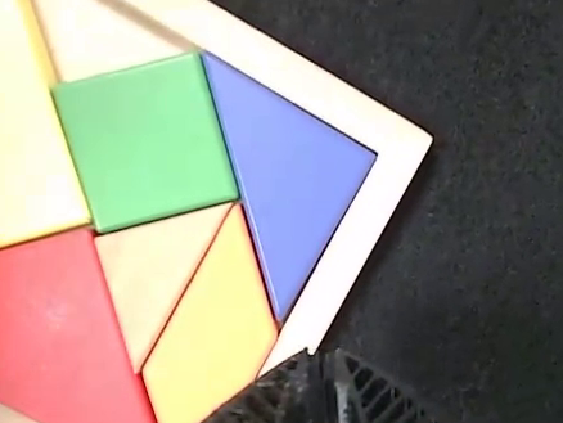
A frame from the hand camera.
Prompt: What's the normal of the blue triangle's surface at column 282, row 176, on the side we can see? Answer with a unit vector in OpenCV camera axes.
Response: (-0.11, -0.04, -0.99)

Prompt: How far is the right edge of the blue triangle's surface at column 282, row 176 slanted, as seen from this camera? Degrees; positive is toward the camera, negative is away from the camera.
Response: 6

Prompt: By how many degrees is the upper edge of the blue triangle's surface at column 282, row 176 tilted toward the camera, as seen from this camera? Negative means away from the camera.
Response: -6

